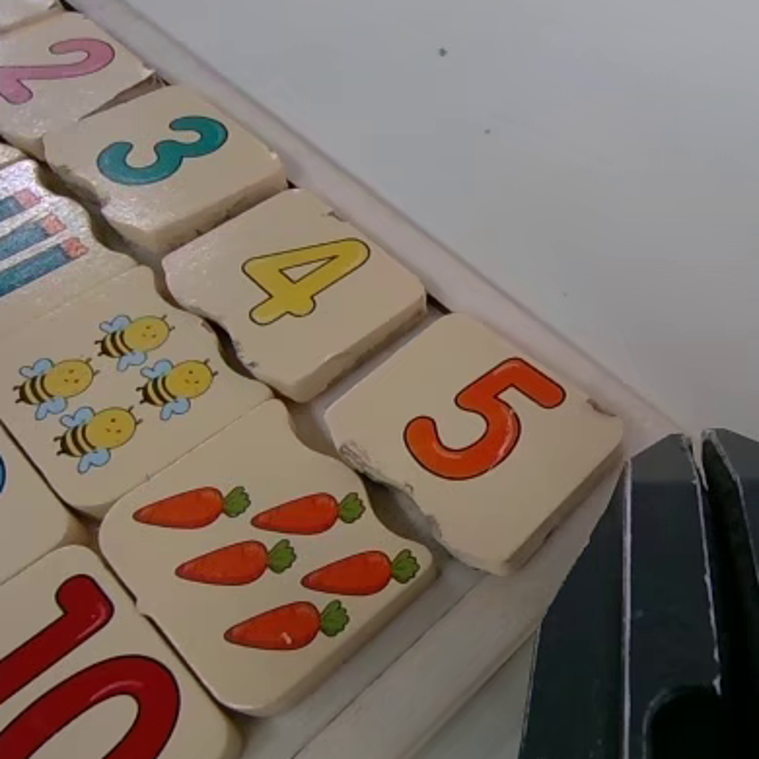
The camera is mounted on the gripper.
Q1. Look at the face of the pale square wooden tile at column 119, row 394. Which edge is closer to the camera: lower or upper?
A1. Lower

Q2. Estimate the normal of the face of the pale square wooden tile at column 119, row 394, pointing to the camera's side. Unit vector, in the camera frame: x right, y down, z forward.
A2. x=-0.18, y=-0.59, z=-0.79

